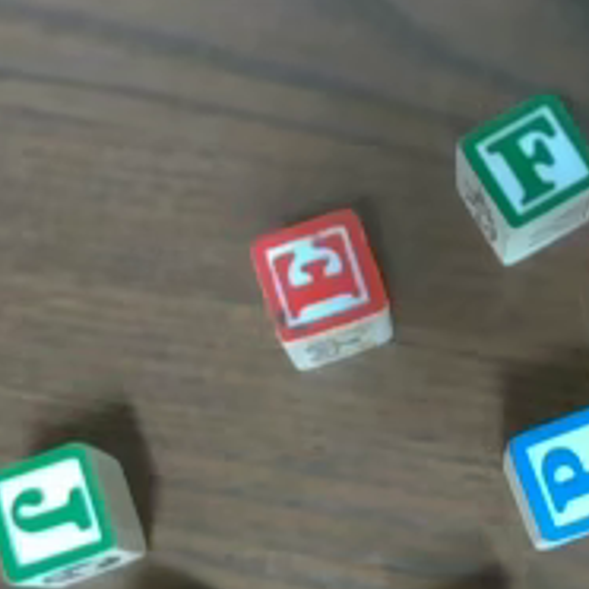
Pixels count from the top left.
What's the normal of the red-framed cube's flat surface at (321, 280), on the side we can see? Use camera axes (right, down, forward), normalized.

[-0.17, -0.28, -0.94]

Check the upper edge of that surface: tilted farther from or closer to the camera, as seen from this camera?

Farther from the camera.

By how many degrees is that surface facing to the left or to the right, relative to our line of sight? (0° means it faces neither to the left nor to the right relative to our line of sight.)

9° to the left.

